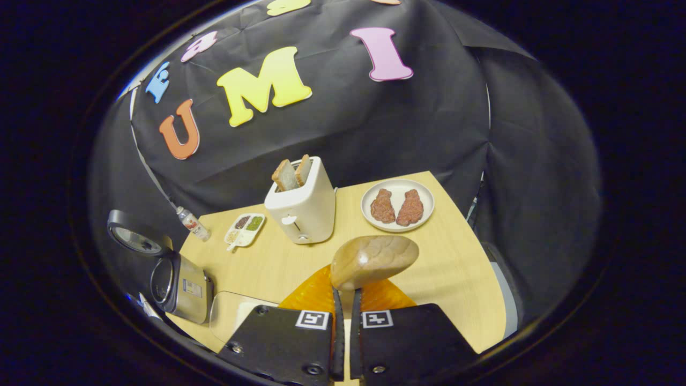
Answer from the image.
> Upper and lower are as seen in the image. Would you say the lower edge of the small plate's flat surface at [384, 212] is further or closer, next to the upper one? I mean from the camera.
closer
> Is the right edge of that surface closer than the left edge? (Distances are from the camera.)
yes
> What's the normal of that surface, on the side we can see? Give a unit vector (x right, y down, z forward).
[-0.36, -0.71, -0.60]
